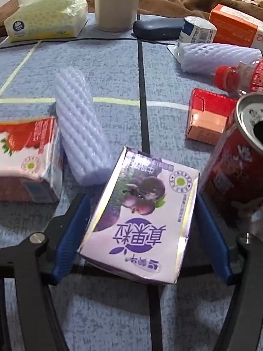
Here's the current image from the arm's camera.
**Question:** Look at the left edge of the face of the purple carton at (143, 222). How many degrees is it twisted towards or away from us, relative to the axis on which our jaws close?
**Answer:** Towards by 8°

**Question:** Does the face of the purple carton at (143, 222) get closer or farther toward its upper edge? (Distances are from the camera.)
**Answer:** Farther

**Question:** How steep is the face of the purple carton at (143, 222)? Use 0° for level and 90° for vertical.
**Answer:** 3°

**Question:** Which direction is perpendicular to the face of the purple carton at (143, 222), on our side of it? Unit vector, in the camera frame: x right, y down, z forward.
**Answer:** (0.11, -0.47, -0.88)

